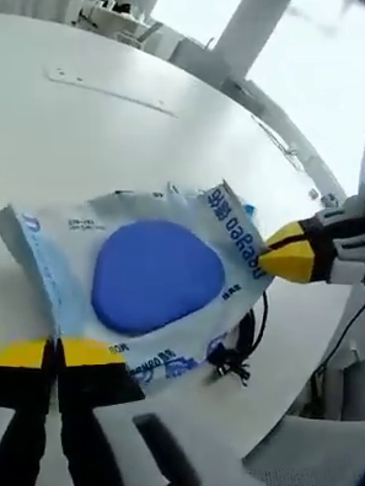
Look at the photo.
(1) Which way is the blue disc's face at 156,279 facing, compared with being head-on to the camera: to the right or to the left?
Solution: To the right.
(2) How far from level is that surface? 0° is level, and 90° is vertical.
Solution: 10°.
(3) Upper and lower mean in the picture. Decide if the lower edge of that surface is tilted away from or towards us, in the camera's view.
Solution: Towards us.
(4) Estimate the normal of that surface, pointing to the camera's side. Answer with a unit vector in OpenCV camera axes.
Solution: [0.56, -0.40, -0.72]
